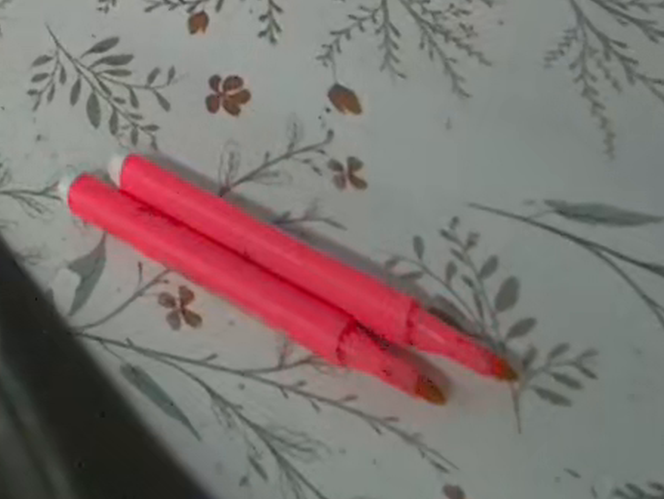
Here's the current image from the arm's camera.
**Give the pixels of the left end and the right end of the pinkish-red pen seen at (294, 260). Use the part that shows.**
(117, 164) and (514, 380)

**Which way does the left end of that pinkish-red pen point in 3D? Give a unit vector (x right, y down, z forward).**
(-0.90, -0.35, 0.27)

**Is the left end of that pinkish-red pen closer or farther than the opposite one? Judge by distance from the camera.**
farther

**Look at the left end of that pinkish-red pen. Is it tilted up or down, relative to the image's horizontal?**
up

